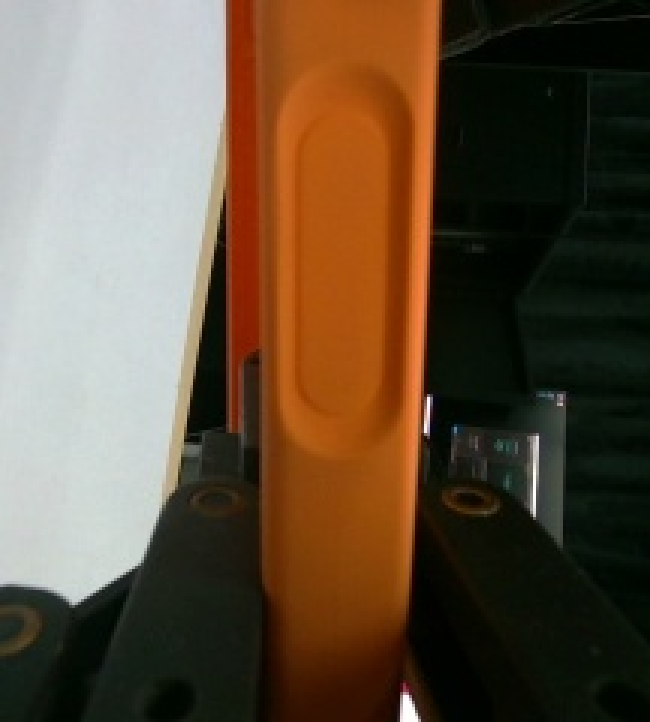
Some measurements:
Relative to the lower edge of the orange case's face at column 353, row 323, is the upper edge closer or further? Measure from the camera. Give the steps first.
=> Normal (right, down, forward): [0.12, 0.27, -0.95]
Result: closer
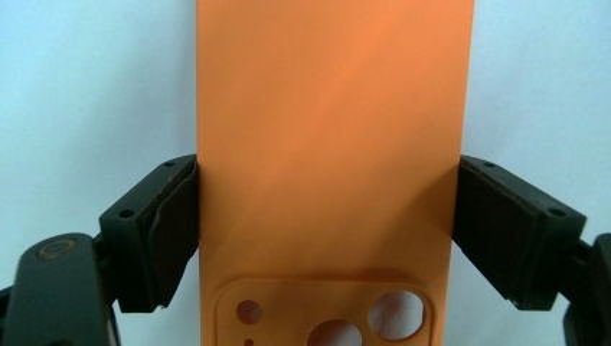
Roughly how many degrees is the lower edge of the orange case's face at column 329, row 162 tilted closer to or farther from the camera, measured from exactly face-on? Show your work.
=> Normal (right, down, forward): [0.01, 0.13, -0.99]
Result: farther by 6°
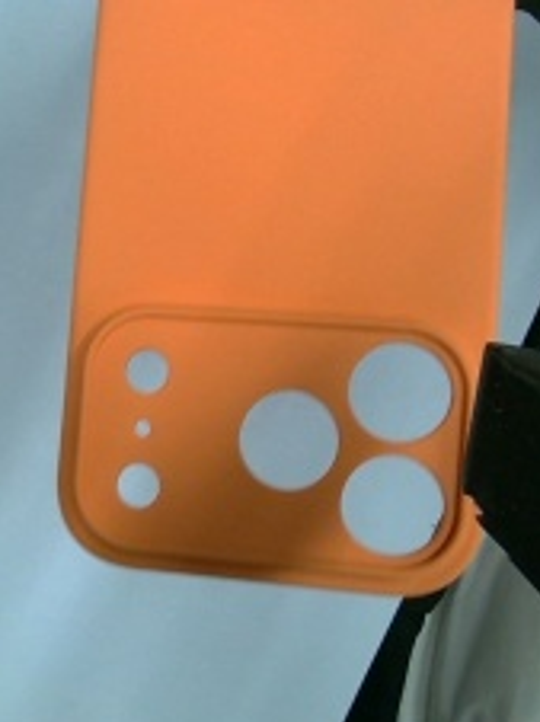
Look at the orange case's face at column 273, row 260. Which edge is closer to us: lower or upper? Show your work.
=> Normal (right, down, forward): [0.06, -0.09, -0.99]
Result: lower
